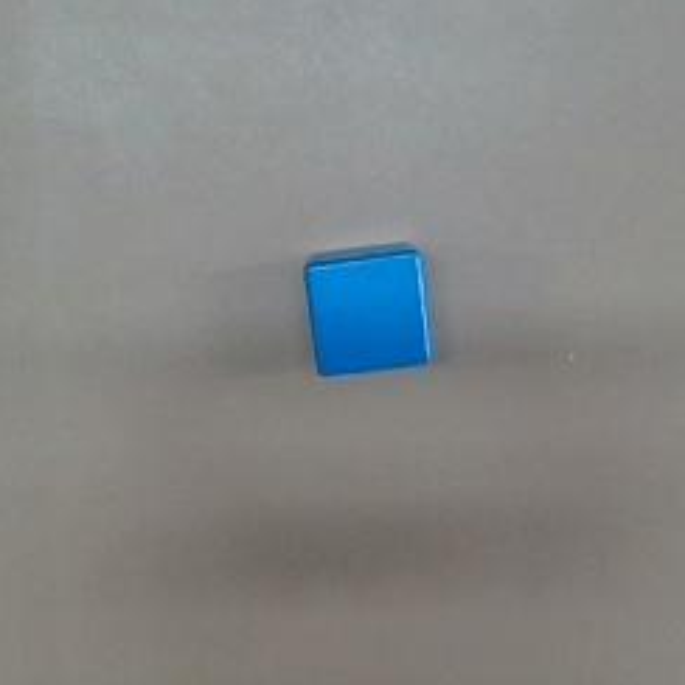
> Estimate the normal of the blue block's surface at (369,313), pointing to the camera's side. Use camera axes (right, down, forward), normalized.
[0.00, 0.10, -0.99]
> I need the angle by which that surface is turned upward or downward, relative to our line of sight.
Down by 4 deg
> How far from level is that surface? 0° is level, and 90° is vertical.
4 deg
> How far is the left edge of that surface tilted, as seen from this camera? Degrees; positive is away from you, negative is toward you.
-1
